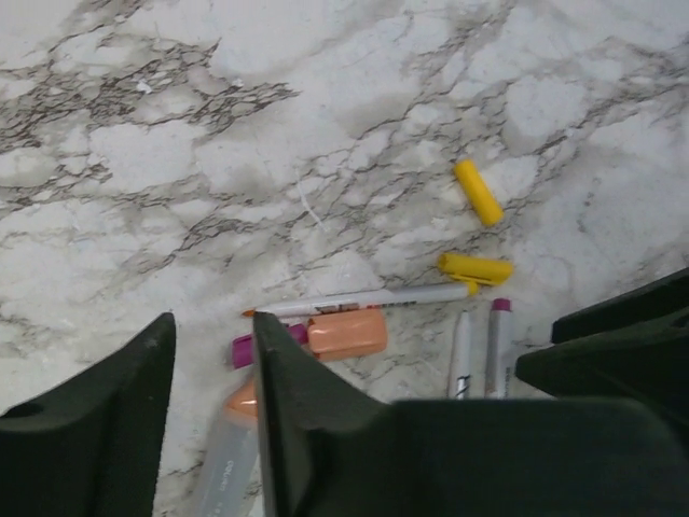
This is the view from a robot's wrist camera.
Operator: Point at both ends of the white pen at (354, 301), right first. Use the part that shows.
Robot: (477, 289) and (242, 313)
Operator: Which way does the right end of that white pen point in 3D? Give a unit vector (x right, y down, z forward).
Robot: x=0.93, y=-0.08, z=0.36
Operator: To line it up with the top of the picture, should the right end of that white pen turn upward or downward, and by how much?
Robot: Turn it 6° down
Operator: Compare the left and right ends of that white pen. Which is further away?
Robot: Right
